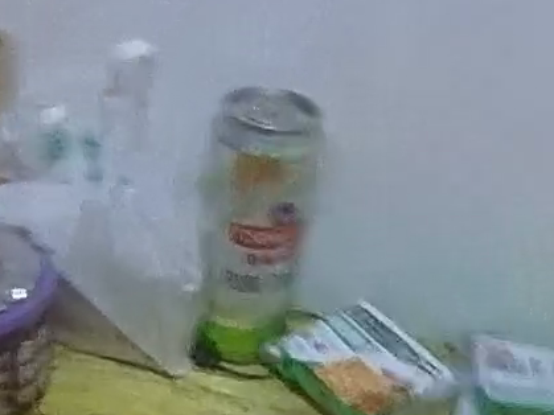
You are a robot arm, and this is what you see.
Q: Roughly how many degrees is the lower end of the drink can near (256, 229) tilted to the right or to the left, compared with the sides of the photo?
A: 7° left
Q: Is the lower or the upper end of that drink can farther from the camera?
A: lower
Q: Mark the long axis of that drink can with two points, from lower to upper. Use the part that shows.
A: (239, 369) and (275, 88)
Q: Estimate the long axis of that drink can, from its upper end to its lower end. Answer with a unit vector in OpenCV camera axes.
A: (-0.12, 0.89, 0.43)
